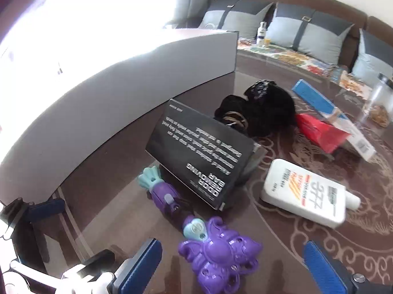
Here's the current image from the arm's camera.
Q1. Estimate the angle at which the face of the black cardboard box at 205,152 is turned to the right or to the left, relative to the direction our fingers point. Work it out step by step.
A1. Normal (right, down, forward): x=-0.54, y=-0.20, z=-0.82
Fingers: x=0.19, y=-0.02, z=0.98
Result: To the left by 22 degrees

